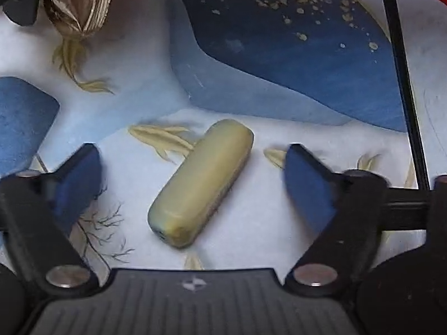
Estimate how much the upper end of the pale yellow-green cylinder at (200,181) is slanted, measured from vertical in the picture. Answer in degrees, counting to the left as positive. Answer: -32
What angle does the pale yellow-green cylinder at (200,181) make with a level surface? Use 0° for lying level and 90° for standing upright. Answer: 0°
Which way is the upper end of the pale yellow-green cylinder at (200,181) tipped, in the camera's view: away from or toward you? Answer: away
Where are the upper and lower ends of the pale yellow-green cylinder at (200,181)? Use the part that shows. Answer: (237,121) and (162,239)
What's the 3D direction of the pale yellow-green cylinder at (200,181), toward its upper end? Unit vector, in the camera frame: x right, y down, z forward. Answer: [0.46, -0.78, 0.43]
